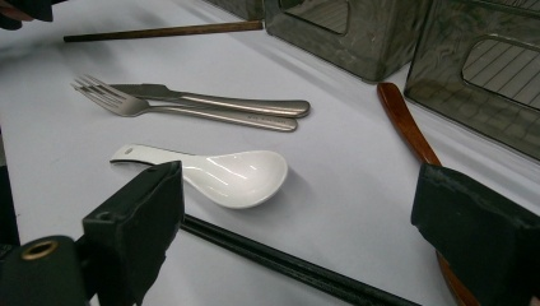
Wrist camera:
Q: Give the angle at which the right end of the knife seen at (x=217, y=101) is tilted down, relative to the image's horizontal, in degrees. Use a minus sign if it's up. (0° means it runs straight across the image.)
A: 7
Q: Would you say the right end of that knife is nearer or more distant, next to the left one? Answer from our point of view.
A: nearer
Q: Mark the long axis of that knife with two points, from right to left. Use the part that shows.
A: (x=309, y=113) and (x=112, y=88)
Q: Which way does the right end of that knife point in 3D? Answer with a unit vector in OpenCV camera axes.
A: [0.94, 0.17, -0.30]
